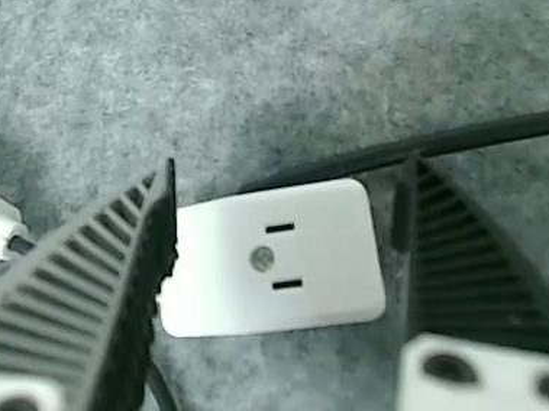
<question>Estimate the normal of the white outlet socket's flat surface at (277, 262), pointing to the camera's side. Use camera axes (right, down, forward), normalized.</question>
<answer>[-0.19, -0.09, -0.98]</answer>
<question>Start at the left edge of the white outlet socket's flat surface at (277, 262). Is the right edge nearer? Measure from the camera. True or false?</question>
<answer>true</answer>
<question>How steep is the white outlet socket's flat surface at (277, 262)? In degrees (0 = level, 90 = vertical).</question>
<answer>4°</answer>
